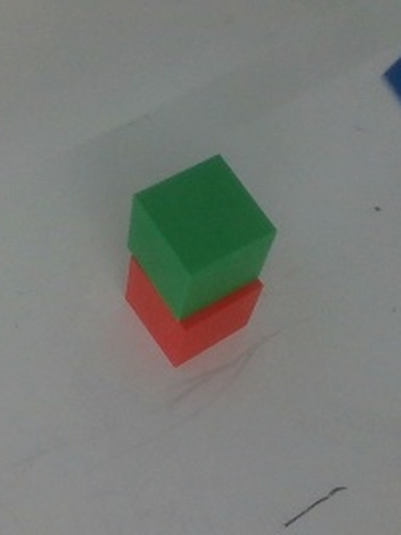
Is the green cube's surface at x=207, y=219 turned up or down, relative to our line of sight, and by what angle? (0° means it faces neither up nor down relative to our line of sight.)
up by 29°

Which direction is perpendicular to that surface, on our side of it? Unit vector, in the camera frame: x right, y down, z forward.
[0.11, -0.44, -0.89]

